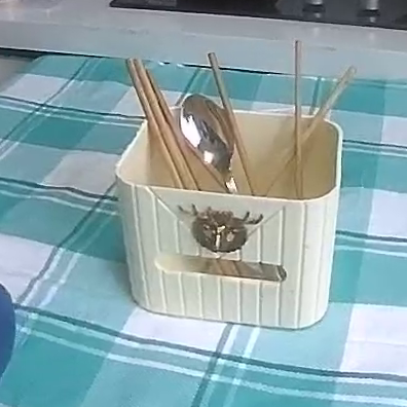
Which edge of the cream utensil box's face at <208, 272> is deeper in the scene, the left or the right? the left edge
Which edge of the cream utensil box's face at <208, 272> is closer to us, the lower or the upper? the upper edge
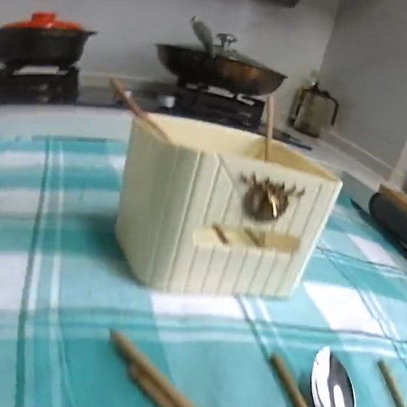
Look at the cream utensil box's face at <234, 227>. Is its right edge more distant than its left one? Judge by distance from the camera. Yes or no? yes
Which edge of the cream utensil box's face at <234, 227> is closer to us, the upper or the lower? the upper edge
